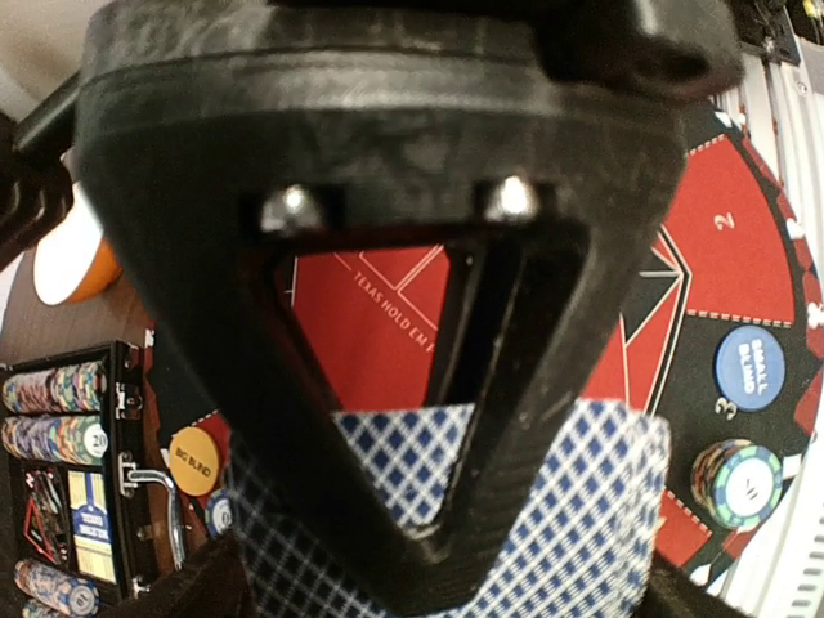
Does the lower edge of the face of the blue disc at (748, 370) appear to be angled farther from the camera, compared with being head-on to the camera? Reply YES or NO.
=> NO
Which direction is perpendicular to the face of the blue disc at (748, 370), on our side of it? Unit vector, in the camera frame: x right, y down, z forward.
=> x=-0.28, y=-0.27, z=-0.92
